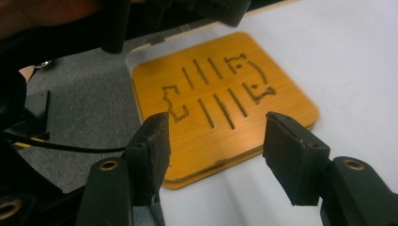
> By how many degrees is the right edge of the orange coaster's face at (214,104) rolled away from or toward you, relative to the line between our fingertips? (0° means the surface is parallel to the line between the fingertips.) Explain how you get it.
Normal (right, down, forward): x=-0.11, y=-0.56, z=-0.82
Line between the fingertips: x=1.00, y=0.01, z=0.01
Result: toward me by 7 degrees
